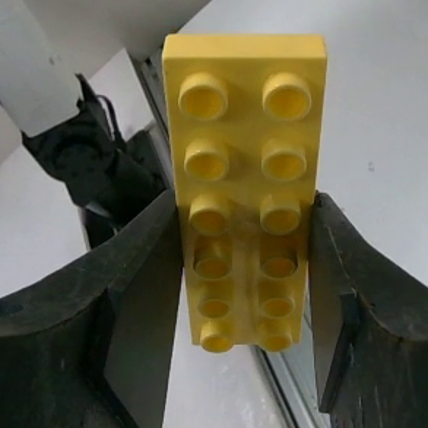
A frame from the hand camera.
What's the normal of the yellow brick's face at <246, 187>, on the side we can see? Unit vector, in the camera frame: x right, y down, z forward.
(-0.05, 0.67, -0.74)
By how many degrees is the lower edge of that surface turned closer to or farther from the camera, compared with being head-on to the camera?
40 deg farther.
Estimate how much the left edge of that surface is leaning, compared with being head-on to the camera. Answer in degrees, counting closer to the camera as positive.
-1
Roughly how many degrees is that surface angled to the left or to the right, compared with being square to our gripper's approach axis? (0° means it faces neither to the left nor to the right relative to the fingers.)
2 deg right.
